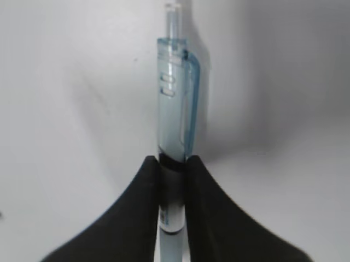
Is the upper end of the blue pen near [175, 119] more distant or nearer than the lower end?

nearer

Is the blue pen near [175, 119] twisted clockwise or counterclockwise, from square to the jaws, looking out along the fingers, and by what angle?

clockwise by 1 degree

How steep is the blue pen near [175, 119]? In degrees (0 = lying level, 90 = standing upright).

13 degrees

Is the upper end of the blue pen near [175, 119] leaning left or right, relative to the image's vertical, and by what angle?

right by 1 degree

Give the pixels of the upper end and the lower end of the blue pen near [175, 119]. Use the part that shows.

[177, 4] and [173, 233]

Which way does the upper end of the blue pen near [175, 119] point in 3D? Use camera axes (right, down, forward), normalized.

(0.02, -0.96, -0.29)

